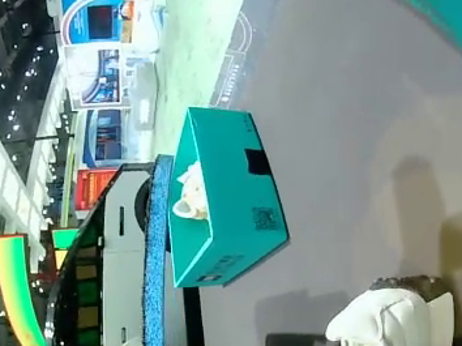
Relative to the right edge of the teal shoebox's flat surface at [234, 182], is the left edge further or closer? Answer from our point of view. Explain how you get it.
Normal (right, down, forward): (0.34, -0.57, -0.75)
Result: Closer.
